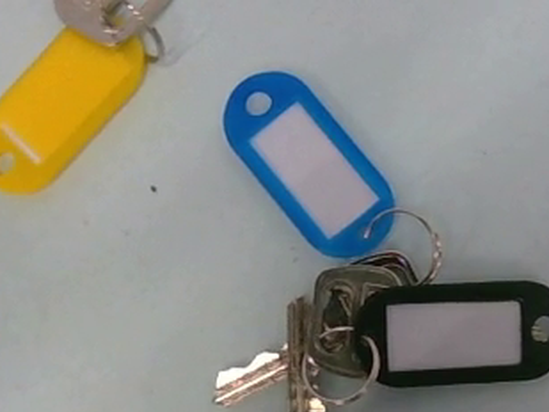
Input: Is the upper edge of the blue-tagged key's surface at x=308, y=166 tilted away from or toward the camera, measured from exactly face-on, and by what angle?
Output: 21 degrees away from the camera
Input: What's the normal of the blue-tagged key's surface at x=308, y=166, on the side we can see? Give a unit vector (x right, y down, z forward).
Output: x=-0.14, y=-0.30, z=-0.94
